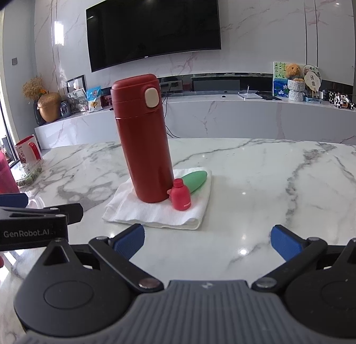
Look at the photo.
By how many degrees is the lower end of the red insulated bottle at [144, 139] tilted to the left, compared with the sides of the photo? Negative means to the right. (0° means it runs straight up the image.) -12
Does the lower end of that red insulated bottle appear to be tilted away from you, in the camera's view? yes
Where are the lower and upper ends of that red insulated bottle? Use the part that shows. [159, 201] and [133, 76]
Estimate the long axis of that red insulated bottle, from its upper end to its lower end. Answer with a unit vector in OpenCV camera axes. (0.14, 0.83, 0.54)
